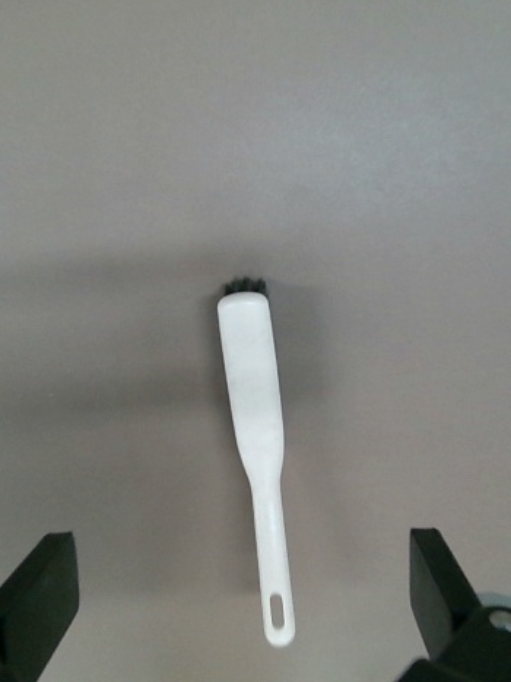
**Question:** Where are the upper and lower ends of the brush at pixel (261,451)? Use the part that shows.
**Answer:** (239,278) and (284,646)

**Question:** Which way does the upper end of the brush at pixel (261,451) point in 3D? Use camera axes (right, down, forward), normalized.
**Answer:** [-0.11, -0.97, -0.23]

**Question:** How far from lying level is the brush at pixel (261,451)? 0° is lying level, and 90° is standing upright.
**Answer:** 0 deg

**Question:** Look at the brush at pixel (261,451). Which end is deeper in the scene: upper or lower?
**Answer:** lower

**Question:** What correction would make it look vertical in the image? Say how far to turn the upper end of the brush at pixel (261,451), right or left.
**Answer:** turn it right by 7 deg

